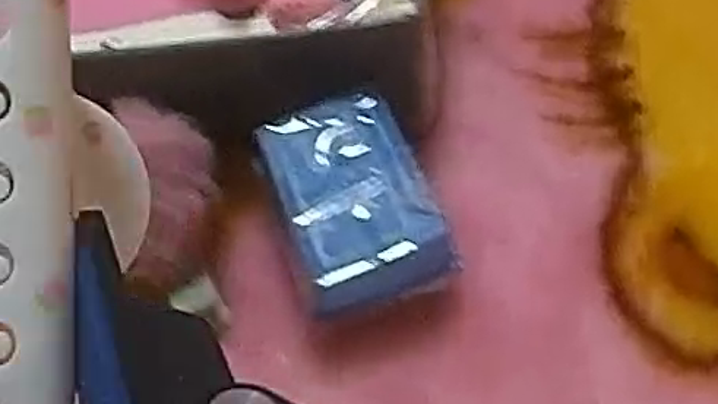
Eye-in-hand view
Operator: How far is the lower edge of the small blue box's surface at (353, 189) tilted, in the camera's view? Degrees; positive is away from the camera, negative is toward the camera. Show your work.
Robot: Normal (right, down, forward): (-0.11, -0.48, -0.87)
Result: -29
